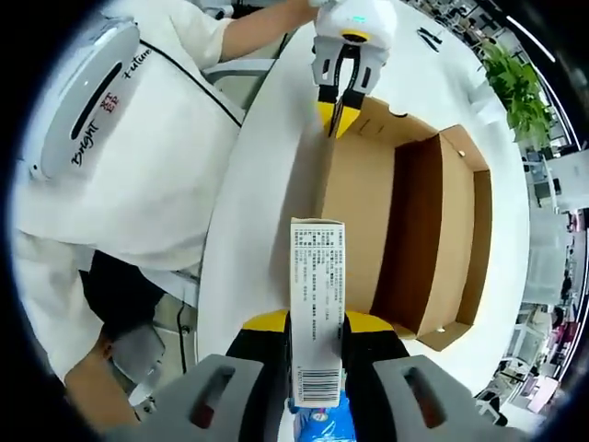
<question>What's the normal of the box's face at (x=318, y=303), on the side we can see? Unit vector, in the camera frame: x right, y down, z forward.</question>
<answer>[-0.09, -0.20, -0.98]</answer>
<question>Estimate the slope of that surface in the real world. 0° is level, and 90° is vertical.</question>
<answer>13 degrees</answer>
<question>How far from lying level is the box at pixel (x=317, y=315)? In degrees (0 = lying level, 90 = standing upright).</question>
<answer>6 degrees</answer>
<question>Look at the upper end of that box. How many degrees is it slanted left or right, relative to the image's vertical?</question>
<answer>1 degree right</answer>
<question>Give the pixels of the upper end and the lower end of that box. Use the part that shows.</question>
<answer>(x=318, y=219) and (x=315, y=407)</answer>
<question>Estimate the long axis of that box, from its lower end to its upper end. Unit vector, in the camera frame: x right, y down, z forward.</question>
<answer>[0.02, -0.98, 0.19]</answer>
